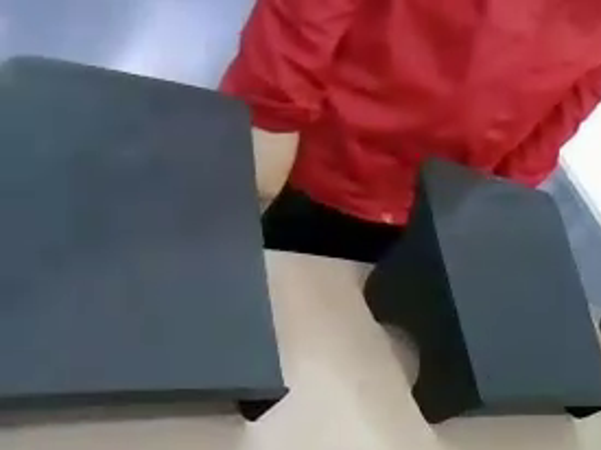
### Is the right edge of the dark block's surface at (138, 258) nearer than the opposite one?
no

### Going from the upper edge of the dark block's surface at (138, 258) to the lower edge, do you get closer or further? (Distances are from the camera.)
closer

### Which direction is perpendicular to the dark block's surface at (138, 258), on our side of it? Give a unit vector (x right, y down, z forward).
x=0.57, y=-0.49, z=-0.66

